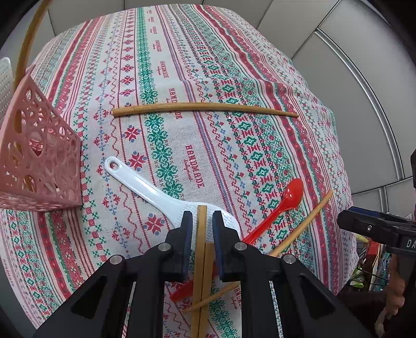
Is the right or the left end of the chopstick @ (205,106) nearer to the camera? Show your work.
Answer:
Ends: right (298,116); left (112,113)
Axis, left to right (right, down, forward): (0.96, -0.09, 0.27)
Result: Left.
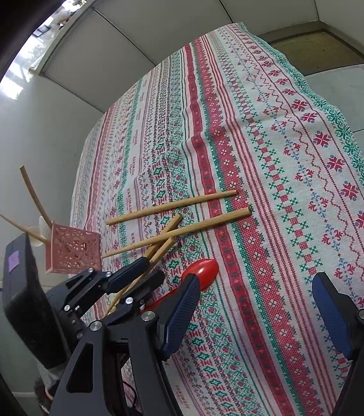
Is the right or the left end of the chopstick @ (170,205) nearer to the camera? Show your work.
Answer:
Ends: right (237,191); left (105,223)
Axis, left to right (right, down, forward): (0.78, -0.16, -0.60)
Result: Right.
